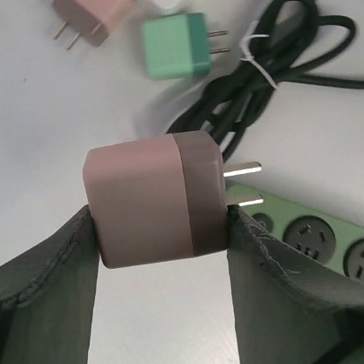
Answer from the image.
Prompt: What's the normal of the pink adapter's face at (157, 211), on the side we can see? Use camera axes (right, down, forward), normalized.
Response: x=0.09, y=0.34, z=-0.93

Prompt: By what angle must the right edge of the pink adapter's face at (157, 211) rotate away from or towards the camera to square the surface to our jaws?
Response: turn it 3 degrees towards the camera

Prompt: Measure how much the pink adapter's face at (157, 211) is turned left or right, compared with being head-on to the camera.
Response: 2 degrees right

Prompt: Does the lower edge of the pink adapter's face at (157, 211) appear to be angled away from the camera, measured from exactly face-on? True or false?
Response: true

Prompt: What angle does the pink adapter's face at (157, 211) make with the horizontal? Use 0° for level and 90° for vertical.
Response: 19 degrees

